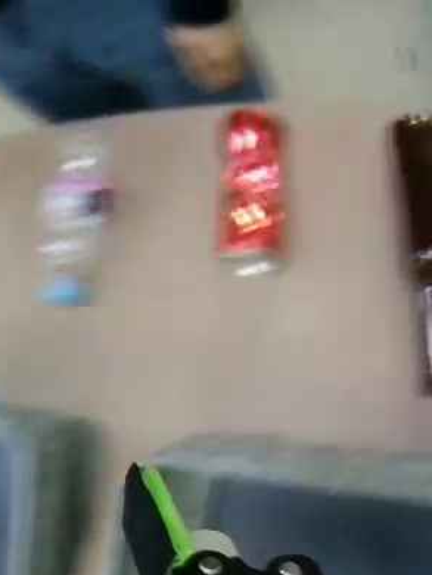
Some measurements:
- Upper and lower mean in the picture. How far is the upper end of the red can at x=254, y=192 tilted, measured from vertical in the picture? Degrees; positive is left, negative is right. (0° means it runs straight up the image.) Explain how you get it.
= Ends: upper x=254, y=109; lower x=251, y=276
Result: -1
